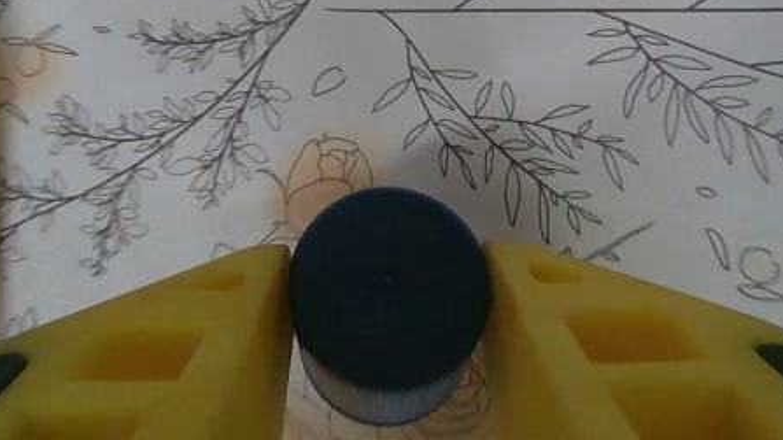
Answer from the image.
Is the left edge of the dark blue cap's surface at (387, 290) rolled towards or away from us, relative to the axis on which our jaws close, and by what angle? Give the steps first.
Normal (right, down, forward): [0.01, -0.12, -0.99]
Line between the fingertips: [1.00, -0.02, 0.01]
Result: 0°
